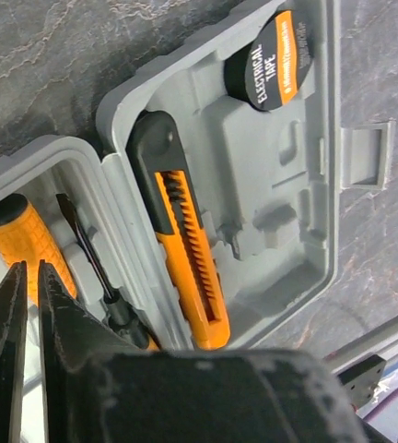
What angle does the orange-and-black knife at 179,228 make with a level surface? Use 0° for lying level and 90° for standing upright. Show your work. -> Ends: lower 217,348; upper 143,115
Axis, upper to lower (right, down, forward): x=0.20, y=0.75, z=0.64
Up: x=0.68, y=0.39, z=-0.62
Result: 2 deg
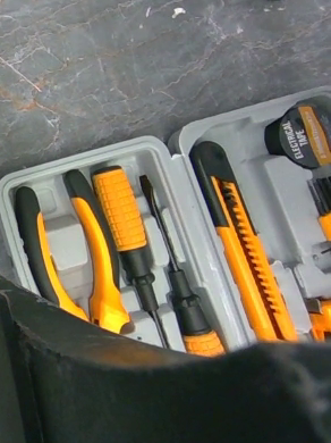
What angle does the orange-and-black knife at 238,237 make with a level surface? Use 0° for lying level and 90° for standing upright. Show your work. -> Ends: upper 202,142; lower 278,341
Axis, lower to upper (right, down, forward): x=-0.28, y=-0.96, z=-0.08
Up: x=0.53, y=-0.06, z=-0.85
Result: 1 deg
